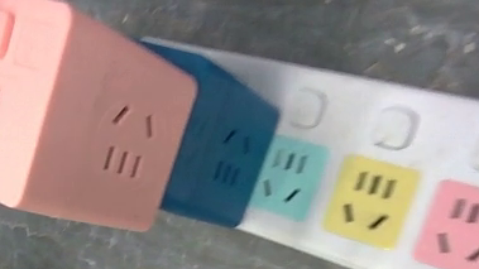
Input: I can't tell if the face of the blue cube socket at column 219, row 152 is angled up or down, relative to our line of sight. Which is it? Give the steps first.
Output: Normal (right, down, forward): x=0.75, y=0.30, z=-0.58
Result: Down
